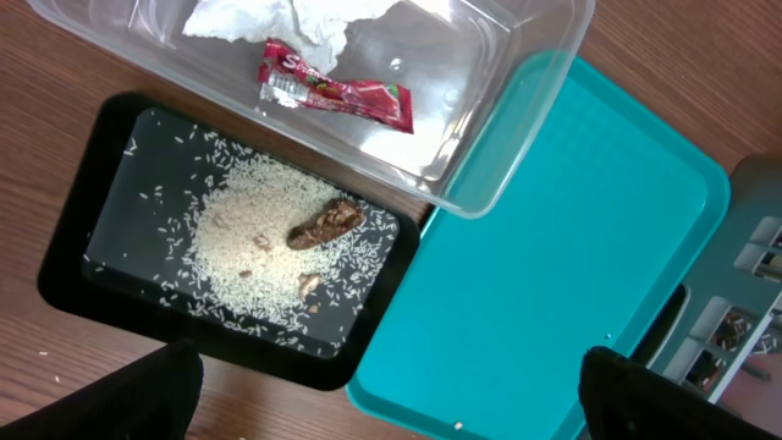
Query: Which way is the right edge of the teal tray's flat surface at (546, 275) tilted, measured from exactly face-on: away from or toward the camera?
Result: Away.
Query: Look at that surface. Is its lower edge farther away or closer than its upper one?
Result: Farther away.
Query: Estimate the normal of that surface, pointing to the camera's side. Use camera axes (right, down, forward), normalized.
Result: x=0.18, y=0.22, z=-0.96
